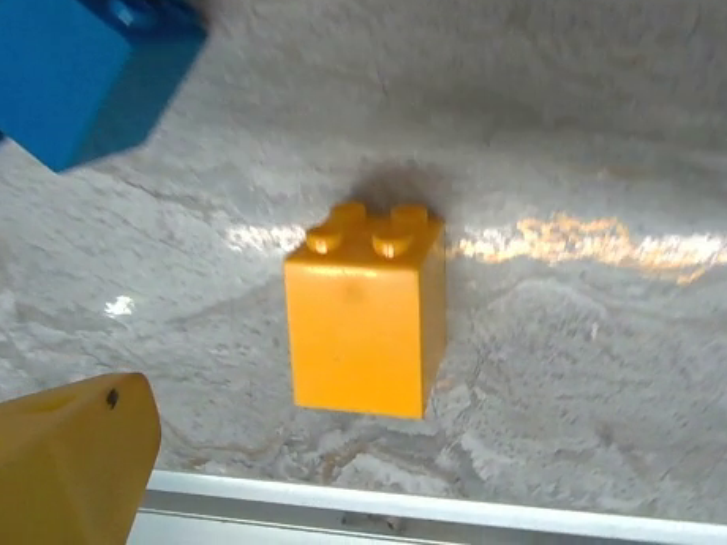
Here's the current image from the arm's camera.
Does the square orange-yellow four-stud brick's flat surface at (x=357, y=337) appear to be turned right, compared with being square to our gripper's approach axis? no
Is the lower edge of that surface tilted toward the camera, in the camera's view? no
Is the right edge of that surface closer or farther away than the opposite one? closer
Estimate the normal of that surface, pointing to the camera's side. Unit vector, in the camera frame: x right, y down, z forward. x=-0.27, y=0.39, z=-0.88
